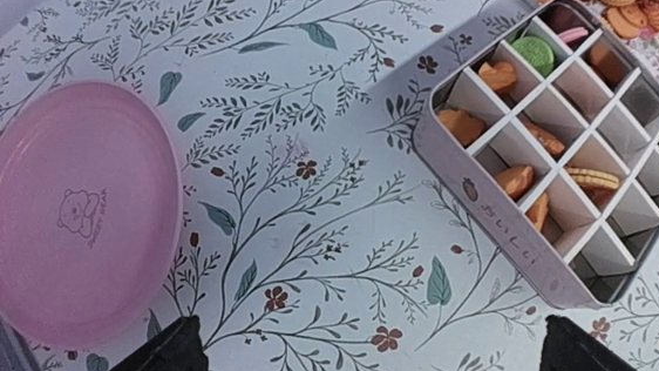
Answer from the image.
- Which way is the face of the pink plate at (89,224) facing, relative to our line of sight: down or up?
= up
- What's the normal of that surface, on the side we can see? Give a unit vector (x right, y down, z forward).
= [0.00, -0.24, -0.97]
